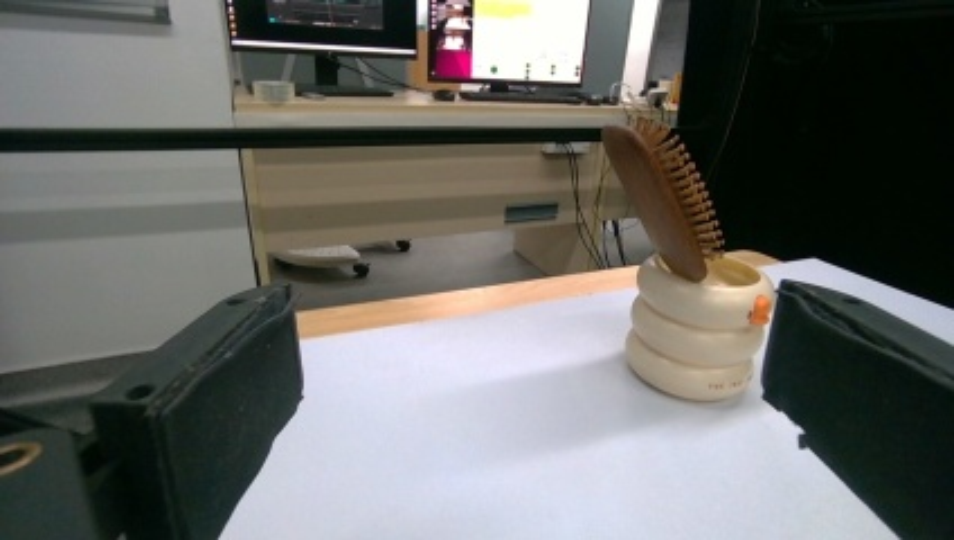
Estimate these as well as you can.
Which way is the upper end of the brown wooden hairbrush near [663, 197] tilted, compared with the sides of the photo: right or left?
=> left
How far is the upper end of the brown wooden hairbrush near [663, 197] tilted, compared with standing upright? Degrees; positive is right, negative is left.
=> -33
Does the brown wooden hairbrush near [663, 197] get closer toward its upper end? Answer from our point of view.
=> yes
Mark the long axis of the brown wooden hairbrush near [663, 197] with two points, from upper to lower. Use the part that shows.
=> [623, 117] and [703, 279]
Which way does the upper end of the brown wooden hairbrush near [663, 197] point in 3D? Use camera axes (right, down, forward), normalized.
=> x=-0.53, y=-0.79, z=-0.31
